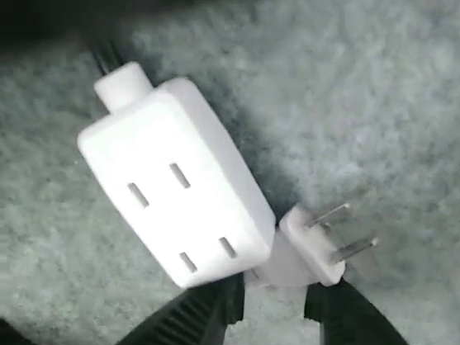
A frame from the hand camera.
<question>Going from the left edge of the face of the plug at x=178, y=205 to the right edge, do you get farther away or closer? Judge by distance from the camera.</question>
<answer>closer</answer>
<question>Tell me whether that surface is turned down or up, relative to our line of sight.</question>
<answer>down</answer>
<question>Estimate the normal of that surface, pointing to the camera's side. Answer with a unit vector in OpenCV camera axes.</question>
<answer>(-0.12, 0.45, -0.88)</answer>
